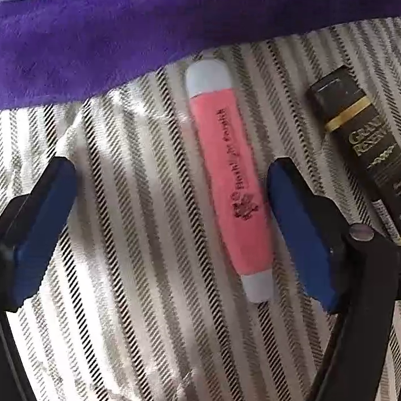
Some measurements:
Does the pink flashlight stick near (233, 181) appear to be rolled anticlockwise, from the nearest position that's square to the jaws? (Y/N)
Y
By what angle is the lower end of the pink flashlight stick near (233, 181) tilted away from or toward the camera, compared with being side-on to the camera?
4 deg toward the camera
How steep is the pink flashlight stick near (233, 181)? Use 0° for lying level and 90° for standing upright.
0 deg
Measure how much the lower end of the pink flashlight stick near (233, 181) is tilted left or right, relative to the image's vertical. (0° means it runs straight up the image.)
14 deg right
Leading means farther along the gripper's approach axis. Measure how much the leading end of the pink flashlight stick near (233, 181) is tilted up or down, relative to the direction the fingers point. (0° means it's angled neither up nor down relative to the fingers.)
51 deg up
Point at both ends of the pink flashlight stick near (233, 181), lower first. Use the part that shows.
(261, 302) and (202, 60)
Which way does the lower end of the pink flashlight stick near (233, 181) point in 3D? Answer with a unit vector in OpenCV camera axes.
x=0.22, y=0.97, z=-0.02
